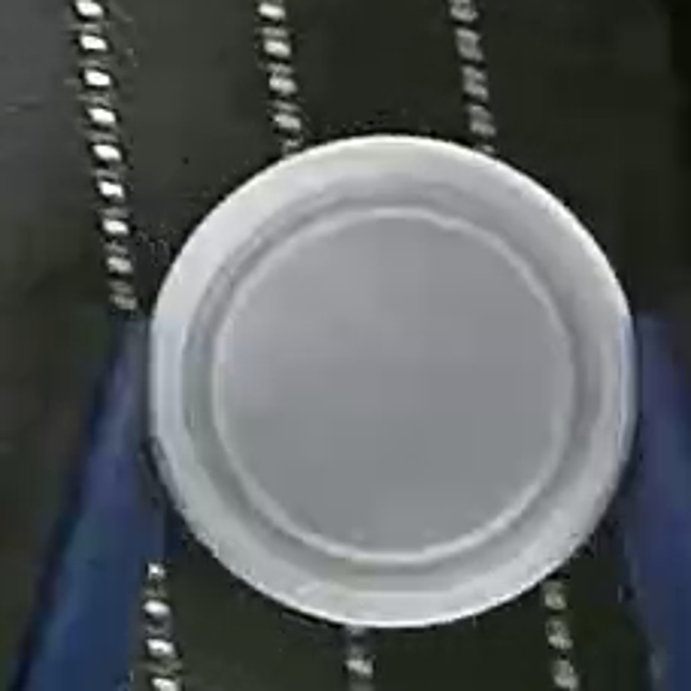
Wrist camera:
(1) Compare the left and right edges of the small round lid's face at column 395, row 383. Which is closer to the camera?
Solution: right
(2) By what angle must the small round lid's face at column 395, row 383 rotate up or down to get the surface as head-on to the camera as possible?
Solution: turn it 5° up
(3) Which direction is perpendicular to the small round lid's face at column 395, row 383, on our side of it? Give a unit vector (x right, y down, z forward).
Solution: x=-0.20, y=0.07, z=-0.98
